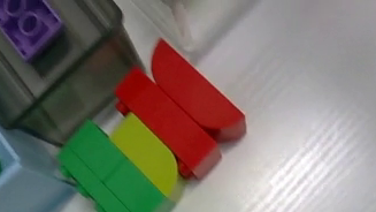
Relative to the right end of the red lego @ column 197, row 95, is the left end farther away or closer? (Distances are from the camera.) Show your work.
Ends: left column 151, row 51; right column 240, row 138
Axis, right to left (right, down, forward): (-0.70, -0.65, 0.29)
Result: Farther away.

